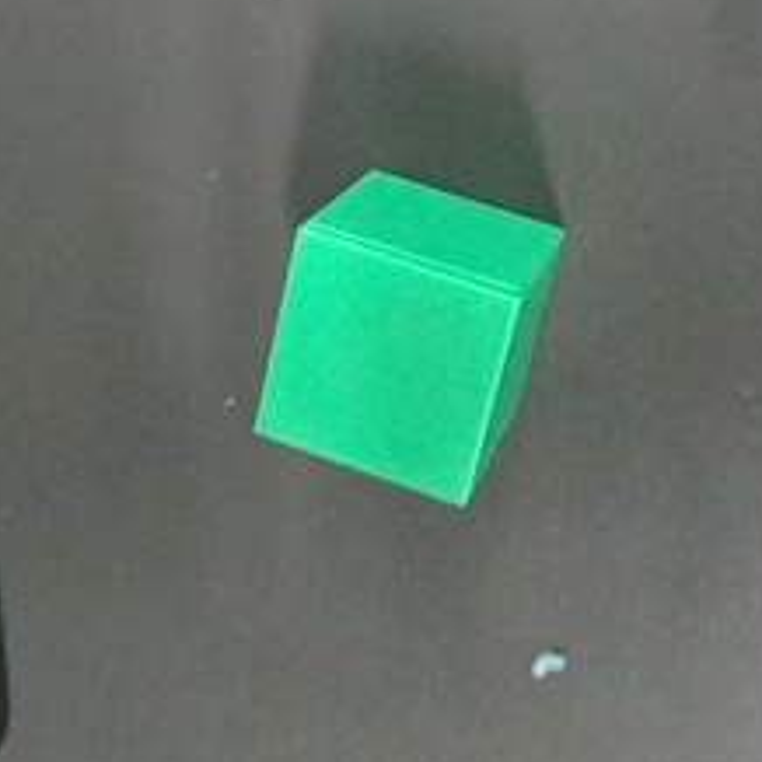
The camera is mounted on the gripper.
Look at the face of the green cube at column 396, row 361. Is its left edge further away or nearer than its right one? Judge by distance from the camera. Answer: Further away.
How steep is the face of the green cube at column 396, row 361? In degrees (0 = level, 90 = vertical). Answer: 2°.
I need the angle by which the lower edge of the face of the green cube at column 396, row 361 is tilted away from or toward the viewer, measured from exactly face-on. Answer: 21° away from the viewer.
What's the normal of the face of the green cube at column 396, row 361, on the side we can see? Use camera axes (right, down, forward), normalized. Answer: [-0.30, 0.35, -0.89]
